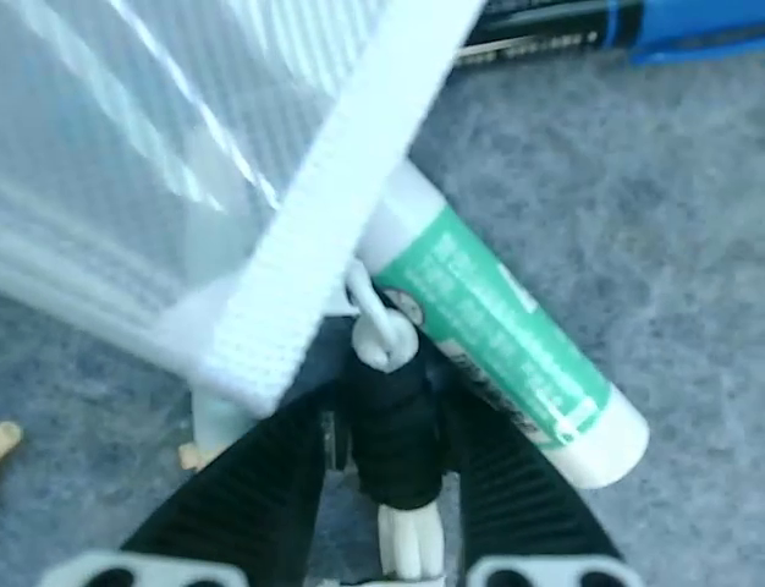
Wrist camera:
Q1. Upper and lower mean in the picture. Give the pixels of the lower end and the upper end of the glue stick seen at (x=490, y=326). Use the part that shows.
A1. (x=625, y=474) and (x=370, y=195)

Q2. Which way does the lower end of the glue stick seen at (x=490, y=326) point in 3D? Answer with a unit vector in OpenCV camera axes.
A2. [0.68, 0.71, 0.18]

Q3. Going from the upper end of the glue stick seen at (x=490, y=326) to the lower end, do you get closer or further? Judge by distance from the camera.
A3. Further

